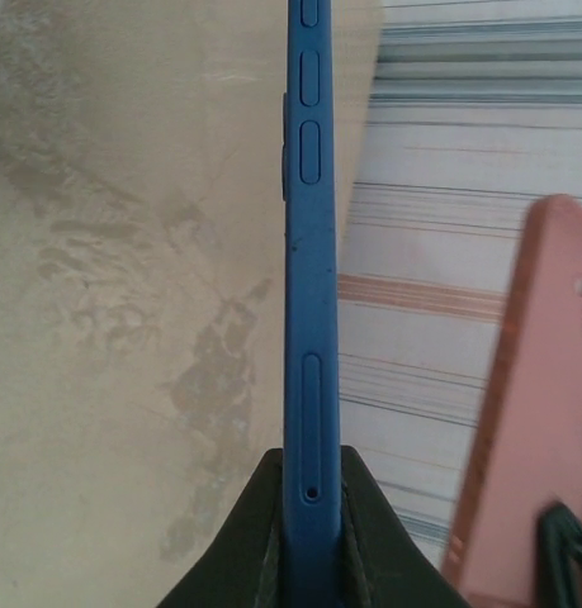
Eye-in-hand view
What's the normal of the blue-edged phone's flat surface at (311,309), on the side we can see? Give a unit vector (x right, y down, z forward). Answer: x=0.01, y=-0.23, z=-0.97
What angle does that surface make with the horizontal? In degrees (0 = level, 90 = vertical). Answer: 71°
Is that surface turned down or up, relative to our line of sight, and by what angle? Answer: Up by 13°
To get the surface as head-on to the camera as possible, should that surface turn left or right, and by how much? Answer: Turn it left by 3°
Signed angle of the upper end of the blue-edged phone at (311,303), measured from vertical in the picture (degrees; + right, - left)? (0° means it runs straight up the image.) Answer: -1
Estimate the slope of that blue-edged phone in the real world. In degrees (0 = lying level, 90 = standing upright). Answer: 13°
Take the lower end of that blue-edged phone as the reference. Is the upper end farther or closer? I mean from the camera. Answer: Farther
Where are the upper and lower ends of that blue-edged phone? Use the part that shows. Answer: (307,0) and (314,607)
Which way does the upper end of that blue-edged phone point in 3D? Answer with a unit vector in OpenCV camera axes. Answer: x=0.00, y=-0.97, z=0.22
